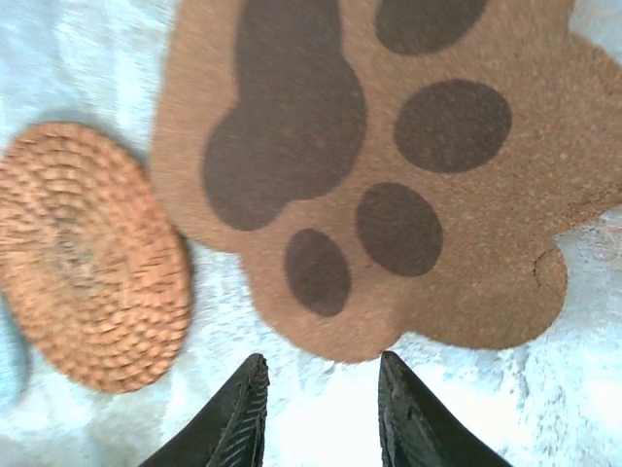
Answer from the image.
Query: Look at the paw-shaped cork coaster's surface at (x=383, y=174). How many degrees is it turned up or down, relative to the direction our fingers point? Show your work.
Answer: Normal (right, down, forward): (-0.39, 0.22, -0.90)
Fingers: (0.02, -0.44, 0.90)
Result: up by 12 degrees
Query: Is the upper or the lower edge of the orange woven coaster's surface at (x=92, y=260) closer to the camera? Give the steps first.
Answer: Normal (right, down, forward): (-0.38, 0.22, -0.90)
Result: upper
